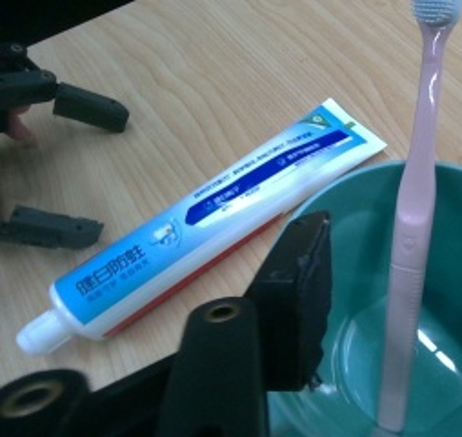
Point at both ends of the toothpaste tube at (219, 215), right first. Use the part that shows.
(365, 114) and (24, 350)
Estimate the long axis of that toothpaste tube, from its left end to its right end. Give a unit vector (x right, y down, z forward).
(0.80, -0.60, 0.10)
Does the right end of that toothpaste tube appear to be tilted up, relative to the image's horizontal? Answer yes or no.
yes
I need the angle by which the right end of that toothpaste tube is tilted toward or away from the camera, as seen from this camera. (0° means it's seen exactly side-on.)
6° away
